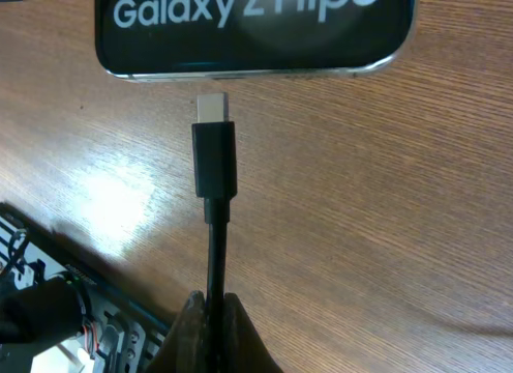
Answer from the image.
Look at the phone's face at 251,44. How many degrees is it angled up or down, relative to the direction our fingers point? 15° up
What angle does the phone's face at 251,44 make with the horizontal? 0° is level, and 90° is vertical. 10°
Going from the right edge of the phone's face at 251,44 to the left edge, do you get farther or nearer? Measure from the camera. Farther
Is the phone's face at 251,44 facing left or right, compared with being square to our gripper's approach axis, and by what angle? 20° left
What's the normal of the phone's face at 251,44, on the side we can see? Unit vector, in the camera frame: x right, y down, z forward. (-0.24, 0.15, -0.96)
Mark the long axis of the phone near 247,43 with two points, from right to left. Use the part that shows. 410,41 and 96,46
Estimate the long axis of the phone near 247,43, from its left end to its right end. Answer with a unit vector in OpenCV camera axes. (0.97, 0.12, -0.22)
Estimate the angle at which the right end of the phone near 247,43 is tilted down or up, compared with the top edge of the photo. 1° up
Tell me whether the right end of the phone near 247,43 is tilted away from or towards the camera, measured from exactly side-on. Towards the camera
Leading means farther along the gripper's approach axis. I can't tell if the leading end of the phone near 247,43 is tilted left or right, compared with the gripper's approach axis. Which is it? Left
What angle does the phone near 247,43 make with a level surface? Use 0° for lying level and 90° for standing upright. 10°
